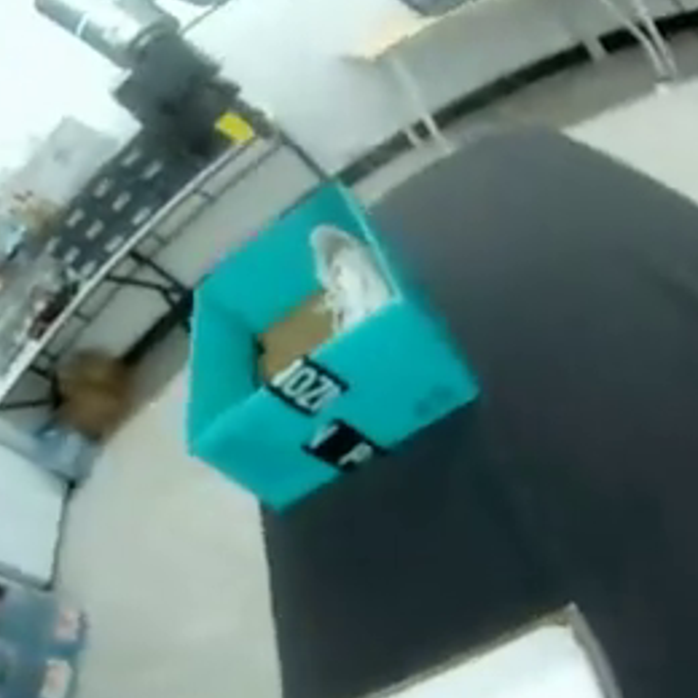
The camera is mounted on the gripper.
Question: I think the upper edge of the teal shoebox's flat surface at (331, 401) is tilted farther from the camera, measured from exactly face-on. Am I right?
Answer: No

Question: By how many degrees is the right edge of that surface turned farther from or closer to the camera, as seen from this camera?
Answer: 10 deg farther

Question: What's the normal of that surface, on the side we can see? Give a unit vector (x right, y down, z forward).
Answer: [0.16, 0.56, -0.81]

